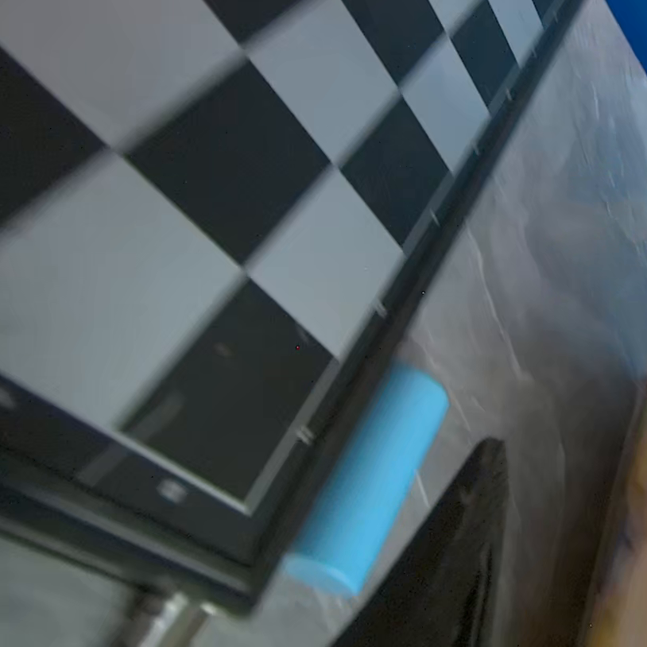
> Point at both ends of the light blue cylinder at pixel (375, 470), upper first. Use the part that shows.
(421, 372) and (319, 589)
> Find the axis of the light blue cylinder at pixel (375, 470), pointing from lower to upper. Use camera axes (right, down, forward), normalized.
[0.47, -0.79, 0.39]
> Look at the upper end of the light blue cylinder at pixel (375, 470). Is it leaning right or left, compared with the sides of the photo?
right
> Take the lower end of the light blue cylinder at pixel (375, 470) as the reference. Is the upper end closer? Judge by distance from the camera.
no
